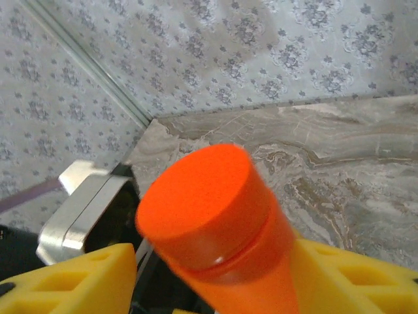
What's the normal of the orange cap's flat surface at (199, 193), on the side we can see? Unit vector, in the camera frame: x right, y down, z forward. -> (-0.41, -0.77, -0.48)
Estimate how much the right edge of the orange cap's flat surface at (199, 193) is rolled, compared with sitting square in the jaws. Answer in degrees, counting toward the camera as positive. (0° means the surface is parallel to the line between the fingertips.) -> 23
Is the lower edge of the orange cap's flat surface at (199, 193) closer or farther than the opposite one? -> Closer
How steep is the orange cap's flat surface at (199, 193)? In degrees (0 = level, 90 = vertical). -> 15°
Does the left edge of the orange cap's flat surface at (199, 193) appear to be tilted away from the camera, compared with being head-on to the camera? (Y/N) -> Y
